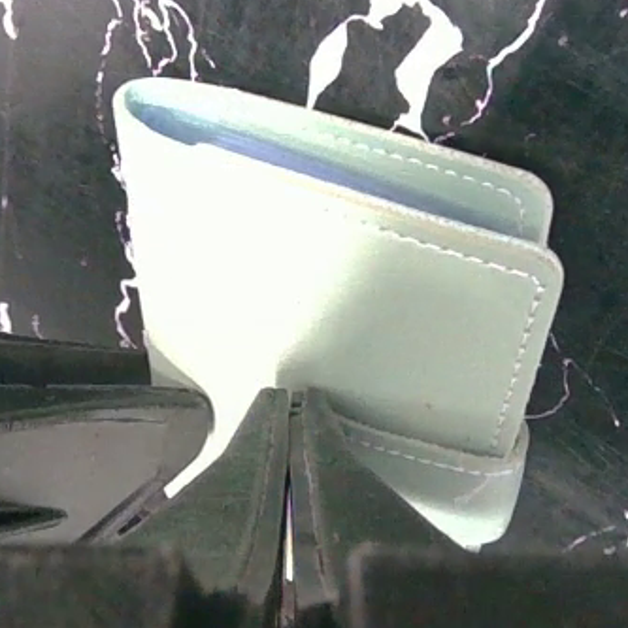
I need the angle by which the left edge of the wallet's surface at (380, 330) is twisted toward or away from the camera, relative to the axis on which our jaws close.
30° away.
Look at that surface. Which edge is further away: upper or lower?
Lower.
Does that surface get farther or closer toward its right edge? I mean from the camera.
Closer.
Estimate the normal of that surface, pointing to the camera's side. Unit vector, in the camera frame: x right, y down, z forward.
(-0.48, 0.46, -0.75)
